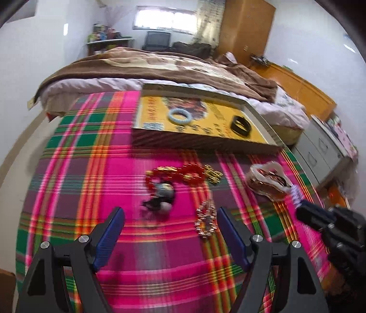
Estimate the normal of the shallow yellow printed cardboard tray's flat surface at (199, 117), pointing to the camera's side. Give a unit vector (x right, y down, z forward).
x=0.21, y=-0.70, z=-0.69
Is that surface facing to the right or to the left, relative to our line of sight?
to the right
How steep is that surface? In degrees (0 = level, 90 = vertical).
0 deg
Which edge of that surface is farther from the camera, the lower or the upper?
the upper edge
